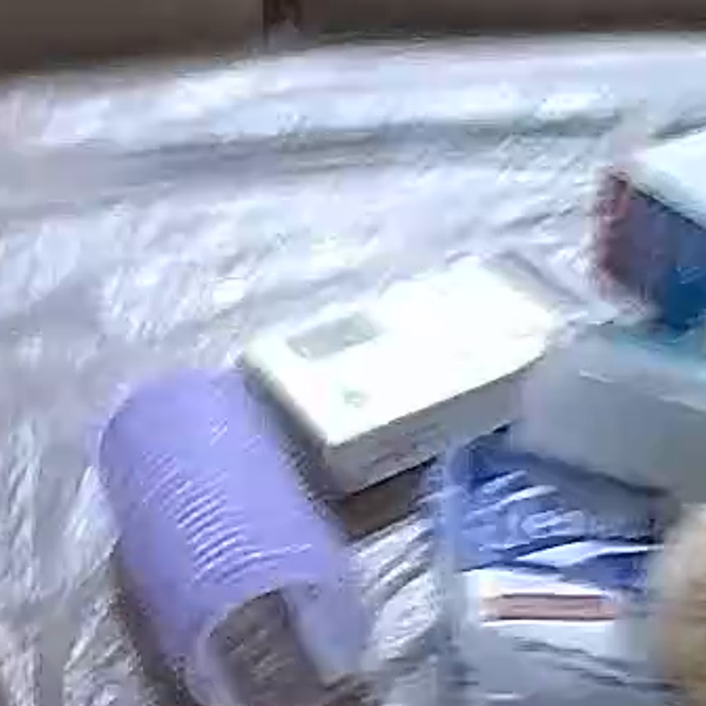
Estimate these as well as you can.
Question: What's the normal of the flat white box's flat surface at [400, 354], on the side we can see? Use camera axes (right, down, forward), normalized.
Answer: x=-0.04, y=-0.82, z=-0.57

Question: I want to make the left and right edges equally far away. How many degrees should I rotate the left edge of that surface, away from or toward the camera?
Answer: Turn it 1 deg toward the camera

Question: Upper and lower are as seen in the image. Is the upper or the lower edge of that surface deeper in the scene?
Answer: The upper edge

